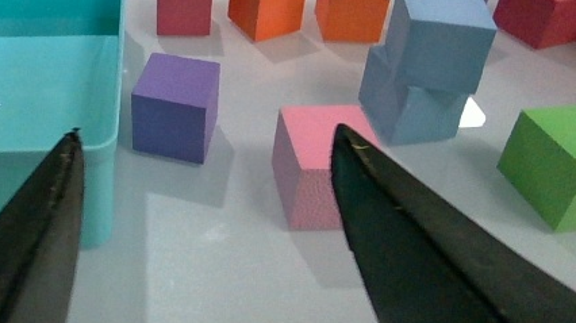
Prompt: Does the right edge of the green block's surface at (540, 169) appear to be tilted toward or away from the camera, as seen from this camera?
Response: toward

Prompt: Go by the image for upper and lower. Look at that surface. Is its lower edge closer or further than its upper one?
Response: further

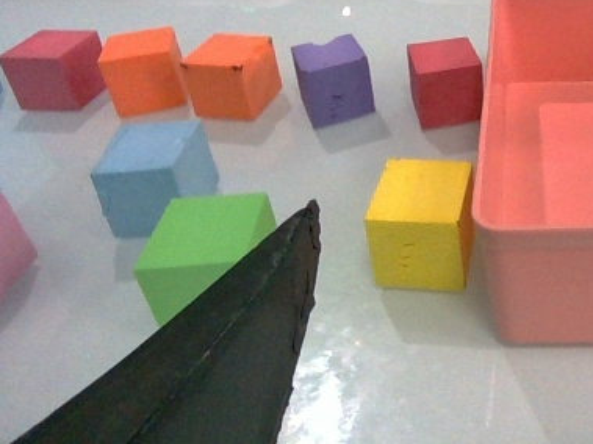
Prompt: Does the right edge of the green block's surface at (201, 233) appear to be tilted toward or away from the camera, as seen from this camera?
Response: toward

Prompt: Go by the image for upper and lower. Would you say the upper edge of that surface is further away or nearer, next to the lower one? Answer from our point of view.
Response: further away

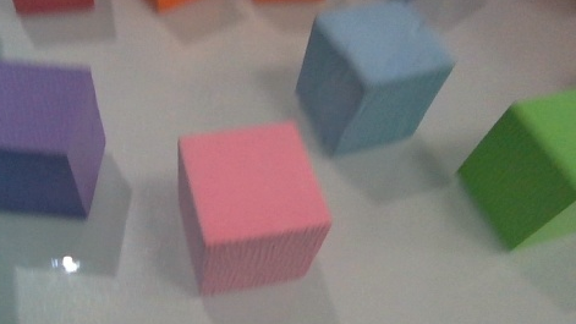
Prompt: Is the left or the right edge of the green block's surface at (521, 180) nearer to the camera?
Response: right

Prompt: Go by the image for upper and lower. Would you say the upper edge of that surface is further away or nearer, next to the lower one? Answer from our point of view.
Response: nearer

